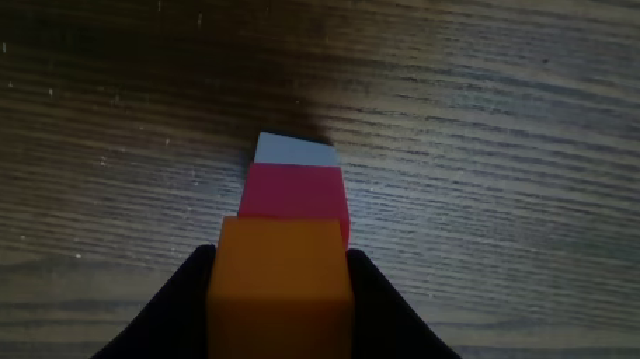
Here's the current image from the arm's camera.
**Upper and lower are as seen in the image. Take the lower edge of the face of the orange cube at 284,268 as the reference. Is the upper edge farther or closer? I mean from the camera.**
farther

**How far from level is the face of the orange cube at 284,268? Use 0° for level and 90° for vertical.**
85 degrees

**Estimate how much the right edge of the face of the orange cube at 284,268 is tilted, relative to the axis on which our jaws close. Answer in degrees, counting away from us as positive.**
0

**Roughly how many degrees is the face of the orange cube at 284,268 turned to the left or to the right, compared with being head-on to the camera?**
0 degrees

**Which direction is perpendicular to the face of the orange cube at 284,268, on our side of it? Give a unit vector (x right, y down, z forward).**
x=0.03, y=-0.86, z=-0.51

